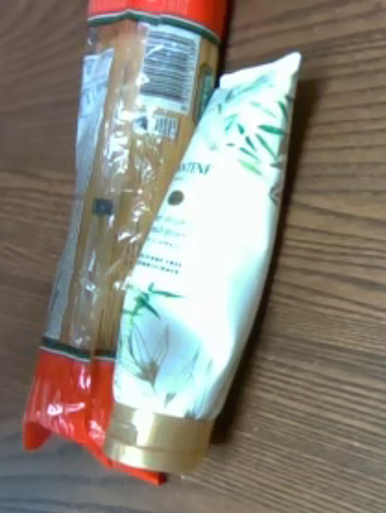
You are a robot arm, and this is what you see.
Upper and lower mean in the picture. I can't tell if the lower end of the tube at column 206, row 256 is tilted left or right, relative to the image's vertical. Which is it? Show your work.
Ends: lower column 141, row 468; upper column 272, row 43
Result: left
